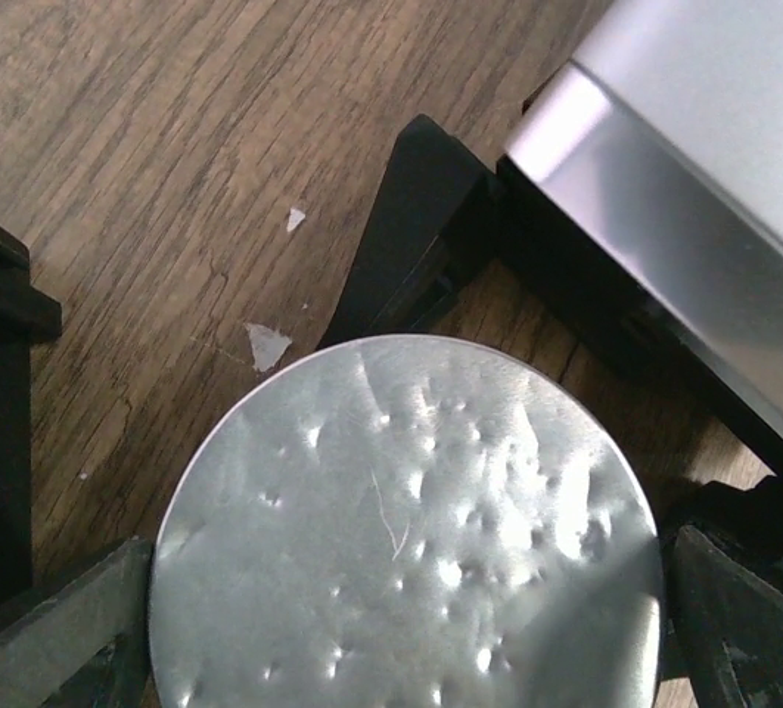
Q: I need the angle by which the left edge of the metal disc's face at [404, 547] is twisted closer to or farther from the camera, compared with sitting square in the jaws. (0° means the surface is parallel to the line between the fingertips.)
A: closer by 7°
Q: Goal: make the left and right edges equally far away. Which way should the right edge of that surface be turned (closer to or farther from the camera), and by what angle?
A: turn it closer to the camera by 6°
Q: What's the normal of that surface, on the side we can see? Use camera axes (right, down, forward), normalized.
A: x=0.08, y=-0.38, z=-0.92
